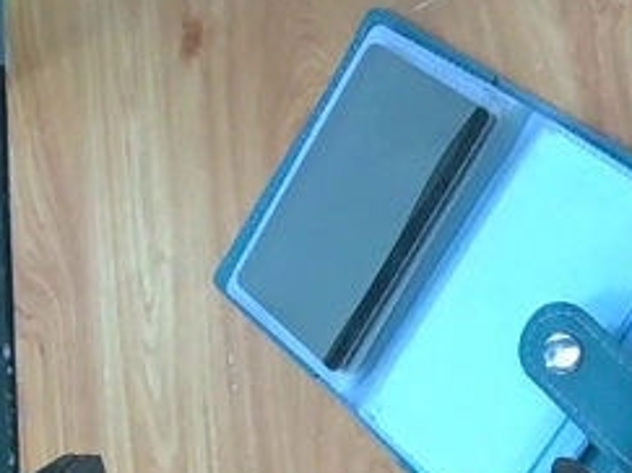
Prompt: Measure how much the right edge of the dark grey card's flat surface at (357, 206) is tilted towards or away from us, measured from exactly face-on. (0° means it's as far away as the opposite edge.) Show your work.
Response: Normal (right, down, forward): (-0.65, -0.24, -0.73)
Result: Towards us by 40°

